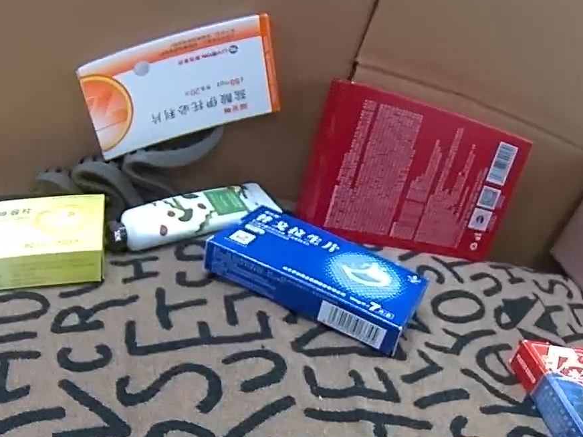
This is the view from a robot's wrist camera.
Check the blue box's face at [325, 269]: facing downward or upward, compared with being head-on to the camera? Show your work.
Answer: Normal (right, down, forward): [0.19, -0.86, -0.47]
Result: Up
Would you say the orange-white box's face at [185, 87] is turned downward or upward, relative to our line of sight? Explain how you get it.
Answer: Normal (right, down, forward): [0.21, 0.45, -0.87]
Result: Down
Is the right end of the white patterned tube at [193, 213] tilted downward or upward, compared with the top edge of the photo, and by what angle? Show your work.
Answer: Ends: right [276, 192]; left [112, 239]
Result: Up by 16 degrees
